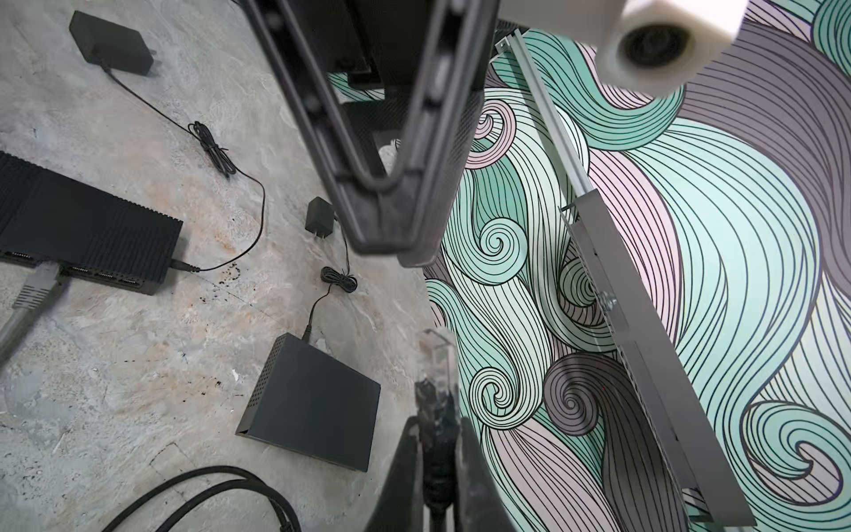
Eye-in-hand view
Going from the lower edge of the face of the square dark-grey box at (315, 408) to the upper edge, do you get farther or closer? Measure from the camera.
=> Farther
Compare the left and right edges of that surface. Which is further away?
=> Right
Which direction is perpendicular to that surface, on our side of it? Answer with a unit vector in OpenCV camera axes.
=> x=0.81, y=-0.38, z=-0.45
